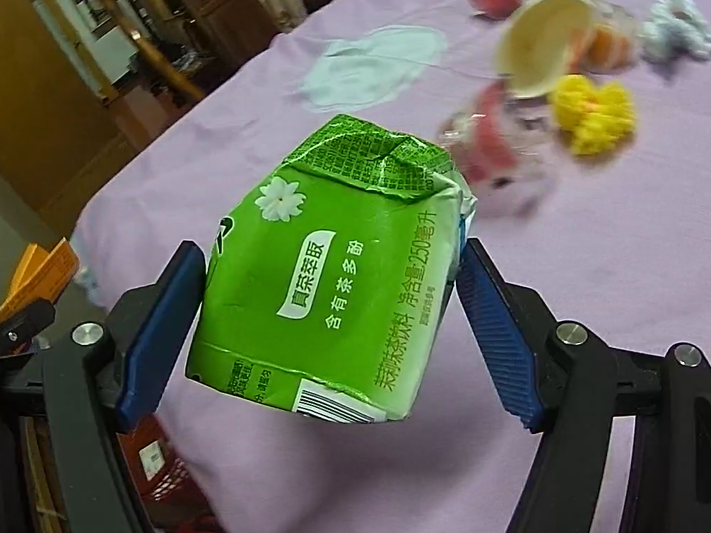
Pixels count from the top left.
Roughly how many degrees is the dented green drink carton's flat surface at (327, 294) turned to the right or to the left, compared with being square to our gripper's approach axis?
Left by 3 deg
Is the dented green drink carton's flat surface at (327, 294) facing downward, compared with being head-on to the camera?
Nope
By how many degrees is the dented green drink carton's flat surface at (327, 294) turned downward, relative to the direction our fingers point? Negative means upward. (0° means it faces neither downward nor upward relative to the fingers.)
-45
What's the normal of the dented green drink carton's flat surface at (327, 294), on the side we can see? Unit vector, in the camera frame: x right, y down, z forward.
x=0.02, y=-0.22, z=-0.97
